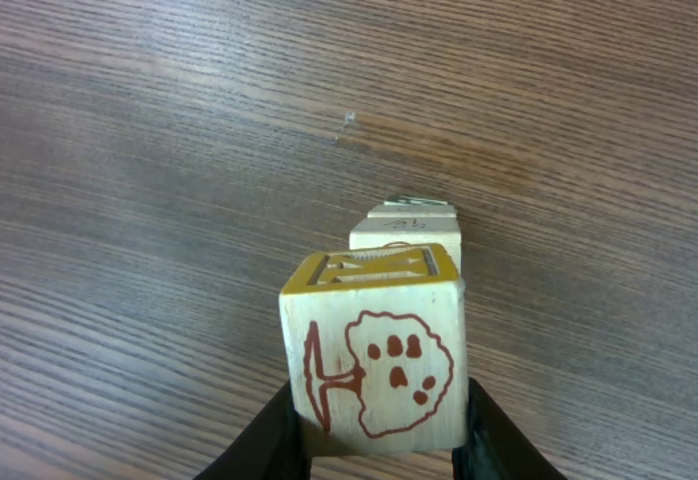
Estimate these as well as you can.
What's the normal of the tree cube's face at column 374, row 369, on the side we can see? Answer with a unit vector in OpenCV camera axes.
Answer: (-0.08, 0.11, -0.99)
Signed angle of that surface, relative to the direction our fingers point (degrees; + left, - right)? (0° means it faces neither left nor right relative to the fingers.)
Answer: -1
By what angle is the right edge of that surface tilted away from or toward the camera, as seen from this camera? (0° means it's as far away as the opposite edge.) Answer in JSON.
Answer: {"direction": "toward", "degrees": 1}
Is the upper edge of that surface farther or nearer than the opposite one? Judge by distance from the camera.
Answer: nearer
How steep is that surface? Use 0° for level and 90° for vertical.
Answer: 9 degrees
